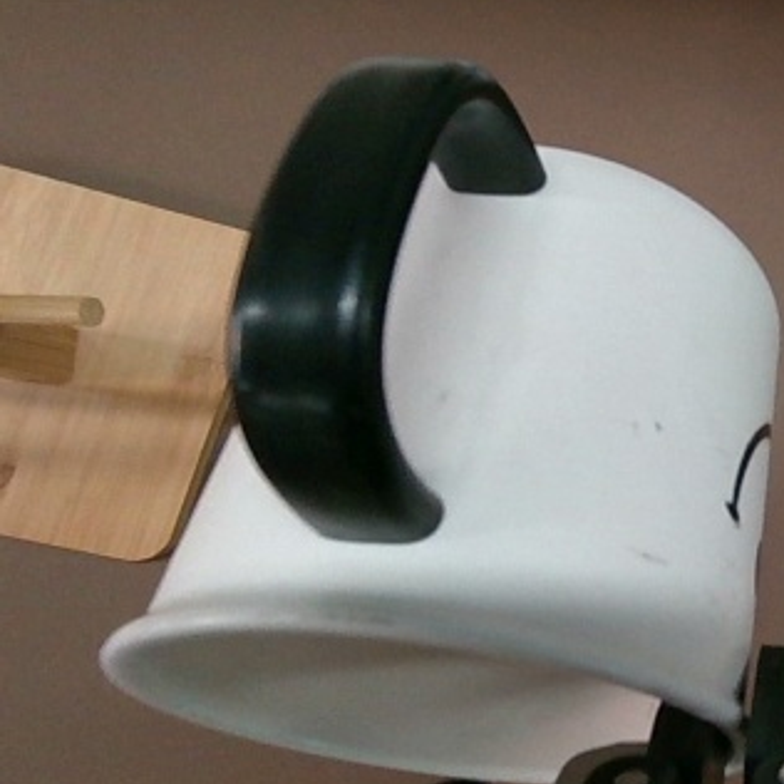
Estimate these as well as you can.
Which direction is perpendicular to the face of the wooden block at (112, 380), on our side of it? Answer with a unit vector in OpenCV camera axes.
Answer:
x=-0.20, y=-0.09, z=-0.98
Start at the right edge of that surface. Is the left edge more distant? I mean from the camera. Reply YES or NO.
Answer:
YES
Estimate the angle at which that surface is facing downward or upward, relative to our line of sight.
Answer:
up by 7 deg
